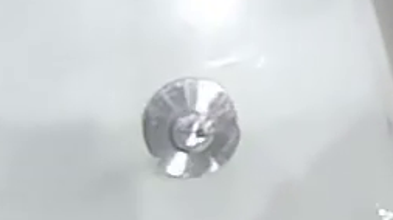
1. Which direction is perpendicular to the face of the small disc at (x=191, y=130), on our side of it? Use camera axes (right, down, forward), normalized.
[0.04, 0.05, -1.00]
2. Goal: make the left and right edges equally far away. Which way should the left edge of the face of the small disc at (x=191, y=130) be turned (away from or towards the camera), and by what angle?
Turn it 2° away from the camera.
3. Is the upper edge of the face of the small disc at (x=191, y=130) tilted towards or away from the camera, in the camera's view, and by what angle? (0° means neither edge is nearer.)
4° towards.
